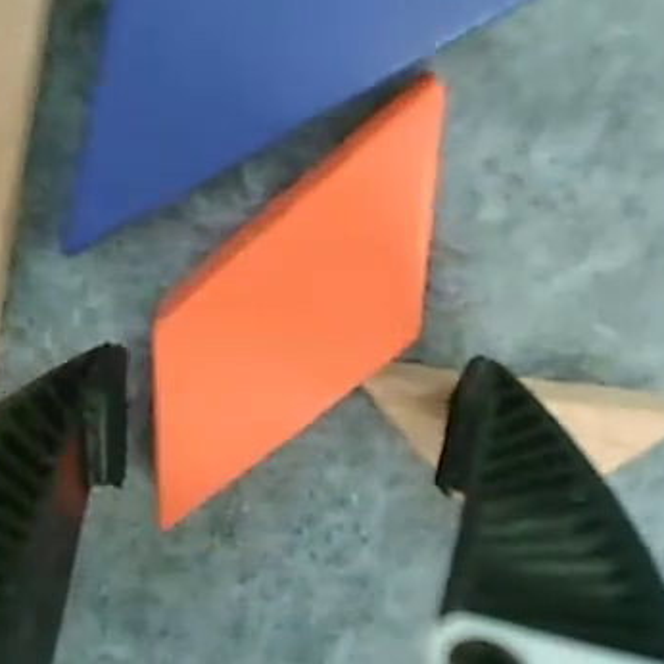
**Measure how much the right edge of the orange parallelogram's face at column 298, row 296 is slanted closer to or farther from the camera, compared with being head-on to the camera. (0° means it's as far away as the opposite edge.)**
7 degrees farther from the camera

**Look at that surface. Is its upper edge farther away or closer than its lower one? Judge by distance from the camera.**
closer

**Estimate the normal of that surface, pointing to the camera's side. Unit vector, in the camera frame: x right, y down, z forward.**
x=0.14, y=0.50, z=-0.85

